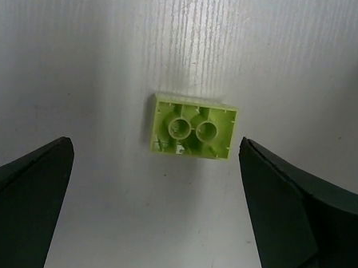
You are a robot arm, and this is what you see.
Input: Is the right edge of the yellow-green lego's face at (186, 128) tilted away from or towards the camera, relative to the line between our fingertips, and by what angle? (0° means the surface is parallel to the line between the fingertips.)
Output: 3 degrees away
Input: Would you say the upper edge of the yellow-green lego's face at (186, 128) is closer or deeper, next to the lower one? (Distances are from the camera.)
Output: closer
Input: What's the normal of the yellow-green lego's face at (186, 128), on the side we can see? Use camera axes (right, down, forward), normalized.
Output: x=0.09, y=0.23, z=-0.97
